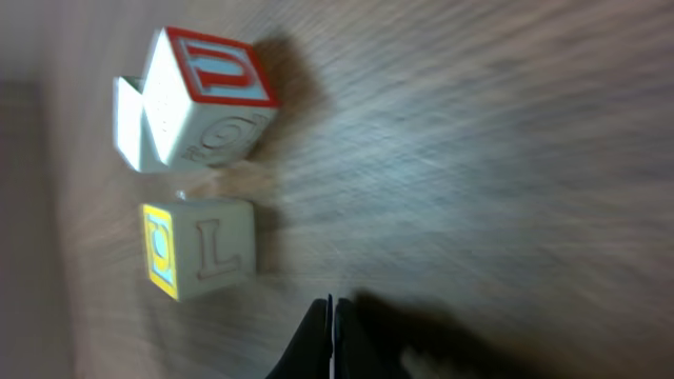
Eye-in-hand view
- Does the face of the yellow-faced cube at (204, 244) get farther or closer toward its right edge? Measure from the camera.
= farther
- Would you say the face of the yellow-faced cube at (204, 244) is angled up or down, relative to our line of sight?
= down
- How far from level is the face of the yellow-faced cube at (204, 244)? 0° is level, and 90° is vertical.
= 89°
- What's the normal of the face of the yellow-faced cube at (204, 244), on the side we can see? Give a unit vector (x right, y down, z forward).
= (0.72, 0.09, -0.69)
